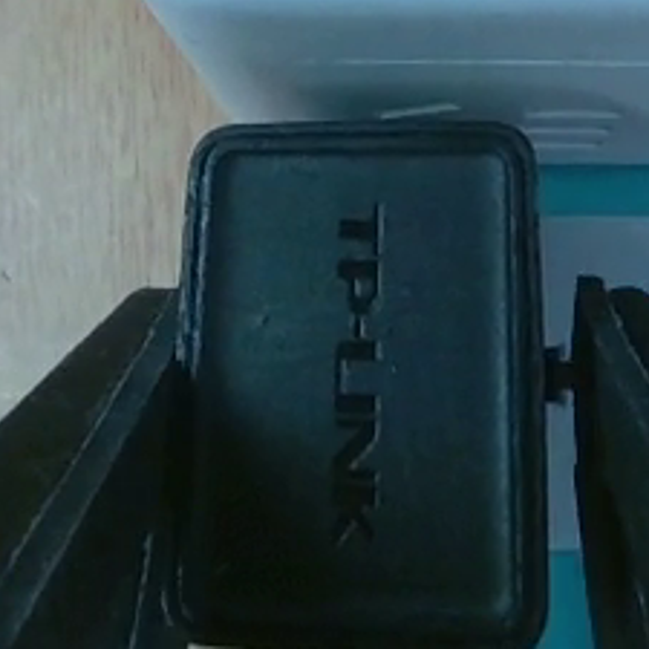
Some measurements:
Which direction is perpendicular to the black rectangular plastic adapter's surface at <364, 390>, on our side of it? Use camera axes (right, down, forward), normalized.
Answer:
[-0.10, -0.01, -0.99]
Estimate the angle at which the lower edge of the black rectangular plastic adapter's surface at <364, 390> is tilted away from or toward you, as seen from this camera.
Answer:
3 degrees away
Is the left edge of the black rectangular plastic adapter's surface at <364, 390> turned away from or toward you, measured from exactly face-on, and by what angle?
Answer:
4 degrees away
